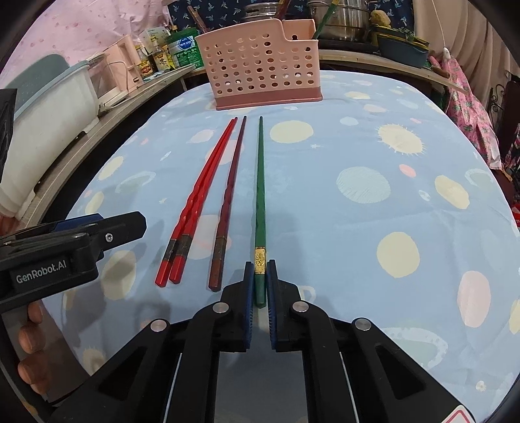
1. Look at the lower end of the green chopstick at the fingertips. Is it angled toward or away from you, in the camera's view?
toward
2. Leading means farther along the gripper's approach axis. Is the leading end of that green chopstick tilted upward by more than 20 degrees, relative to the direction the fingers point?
yep
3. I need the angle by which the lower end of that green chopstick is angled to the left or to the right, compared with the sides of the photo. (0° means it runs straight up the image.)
0 degrees
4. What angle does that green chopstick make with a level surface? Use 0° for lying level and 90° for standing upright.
1 degree
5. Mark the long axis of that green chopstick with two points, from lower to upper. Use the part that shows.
column 260, row 307 and column 261, row 116
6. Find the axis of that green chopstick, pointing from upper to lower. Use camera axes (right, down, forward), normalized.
(-0.01, 0.77, -0.64)
